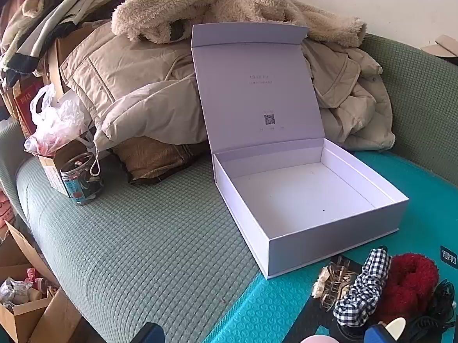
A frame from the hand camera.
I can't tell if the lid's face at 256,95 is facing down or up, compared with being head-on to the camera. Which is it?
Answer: Up
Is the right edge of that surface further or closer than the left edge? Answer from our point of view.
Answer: Further
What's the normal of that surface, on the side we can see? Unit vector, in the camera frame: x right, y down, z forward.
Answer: (0.19, -0.12, -0.97)
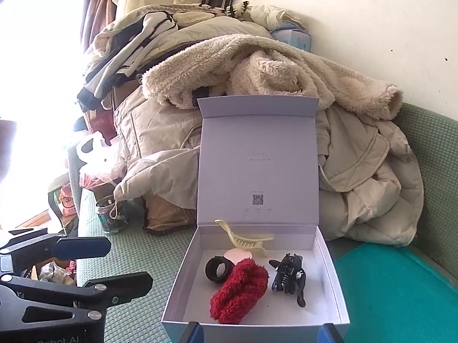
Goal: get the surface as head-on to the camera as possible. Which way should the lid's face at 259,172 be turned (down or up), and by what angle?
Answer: Turn it 17° down
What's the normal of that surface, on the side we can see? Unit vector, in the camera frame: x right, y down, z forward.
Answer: (-0.14, -0.29, -0.95)
